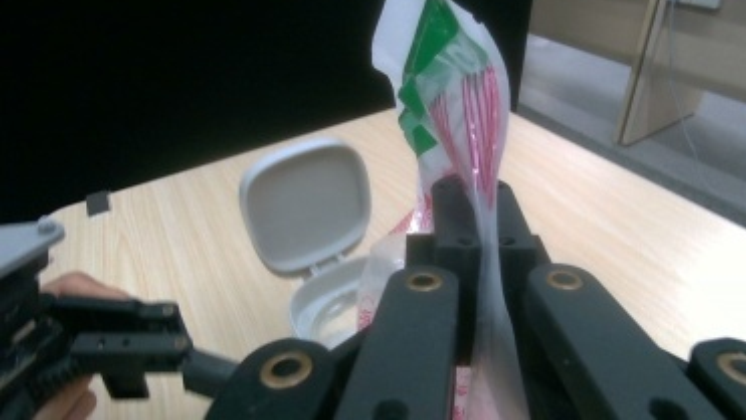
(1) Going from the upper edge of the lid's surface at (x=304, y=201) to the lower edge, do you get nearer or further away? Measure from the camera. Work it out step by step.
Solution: Normal (right, down, forward): [0.53, 0.47, -0.71]
Result: Further away
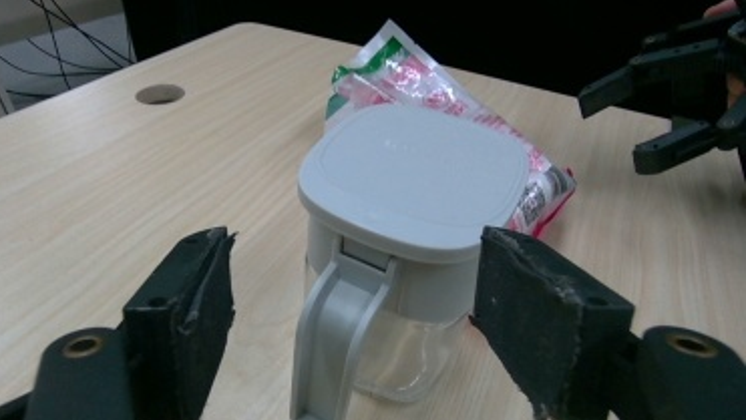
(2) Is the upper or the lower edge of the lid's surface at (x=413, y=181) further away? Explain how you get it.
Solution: Normal (right, down, forward): [0.13, -0.76, -0.64]
Result: Upper
